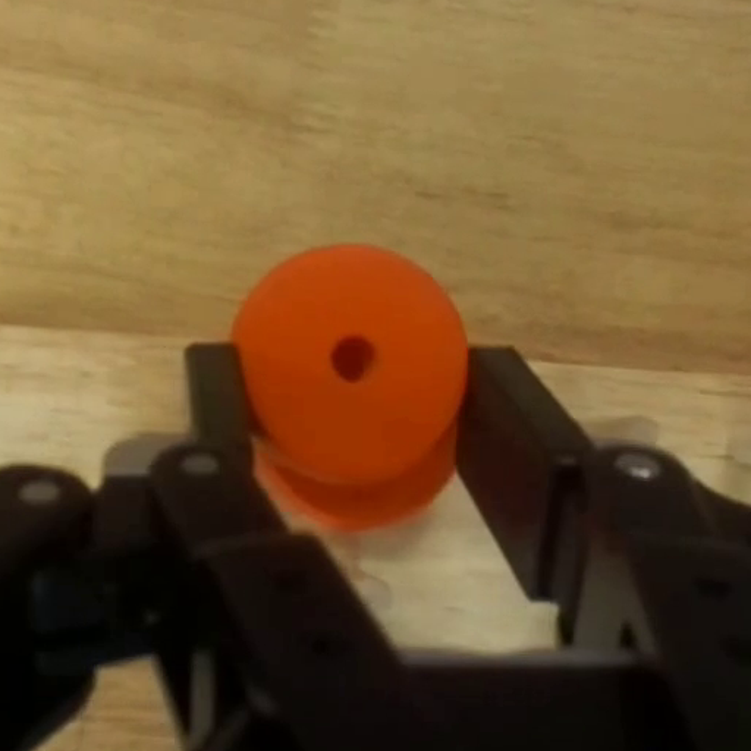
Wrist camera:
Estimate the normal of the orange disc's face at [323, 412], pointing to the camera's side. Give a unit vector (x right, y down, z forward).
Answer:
x=0.14, y=-0.09, z=-0.99
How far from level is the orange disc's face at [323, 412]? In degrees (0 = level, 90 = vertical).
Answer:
7 deg
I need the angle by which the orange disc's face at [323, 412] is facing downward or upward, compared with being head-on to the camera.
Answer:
3 deg upward
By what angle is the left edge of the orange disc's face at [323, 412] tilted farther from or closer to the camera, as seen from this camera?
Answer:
5 deg closer to the camera
